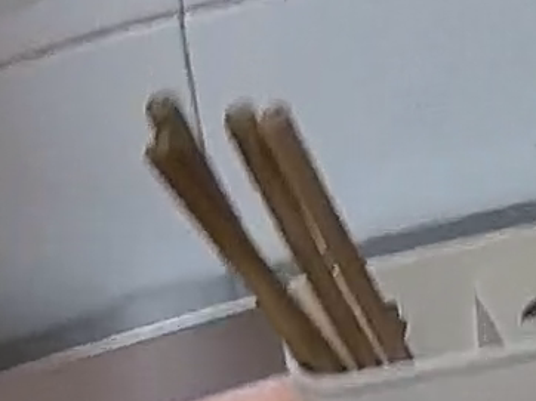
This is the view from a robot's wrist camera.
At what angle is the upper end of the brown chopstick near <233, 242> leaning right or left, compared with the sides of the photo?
34° left
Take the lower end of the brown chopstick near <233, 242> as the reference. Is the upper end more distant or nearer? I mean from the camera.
nearer
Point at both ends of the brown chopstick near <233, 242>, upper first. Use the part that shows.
<142, 104> and <330, 377>
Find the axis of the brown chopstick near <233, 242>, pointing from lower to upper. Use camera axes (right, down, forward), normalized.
x=-0.40, y=-0.63, z=-0.67
